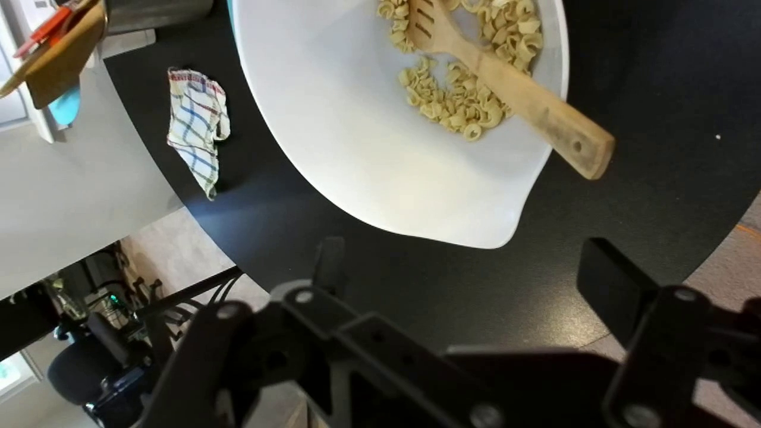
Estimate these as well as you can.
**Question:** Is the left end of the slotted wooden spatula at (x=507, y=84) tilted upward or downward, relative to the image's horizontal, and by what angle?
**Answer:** 37 degrees up

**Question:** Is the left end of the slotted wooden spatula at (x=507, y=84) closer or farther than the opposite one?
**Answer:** farther

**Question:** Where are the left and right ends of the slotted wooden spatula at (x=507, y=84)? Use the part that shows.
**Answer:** (x=404, y=6) and (x=613, y=164)

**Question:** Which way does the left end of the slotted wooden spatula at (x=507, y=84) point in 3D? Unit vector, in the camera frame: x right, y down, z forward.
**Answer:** (-0.28, -0.60, 0.75)

